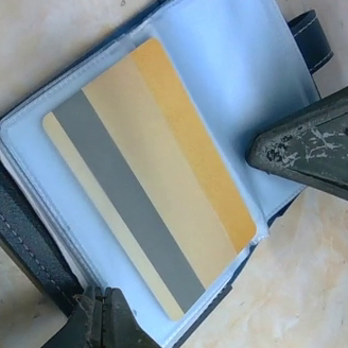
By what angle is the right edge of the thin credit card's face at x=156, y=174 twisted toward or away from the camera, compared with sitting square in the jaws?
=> 29 deg away
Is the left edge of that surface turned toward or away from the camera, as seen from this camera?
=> toward
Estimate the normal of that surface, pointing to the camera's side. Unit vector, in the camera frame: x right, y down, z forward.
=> (0.61, -0.08, -0.79)
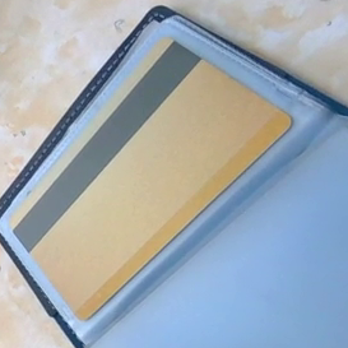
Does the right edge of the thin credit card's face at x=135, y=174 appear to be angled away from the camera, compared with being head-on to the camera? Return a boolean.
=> false
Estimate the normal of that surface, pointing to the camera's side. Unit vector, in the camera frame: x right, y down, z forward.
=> (-0.45, -0.28, -0.85)
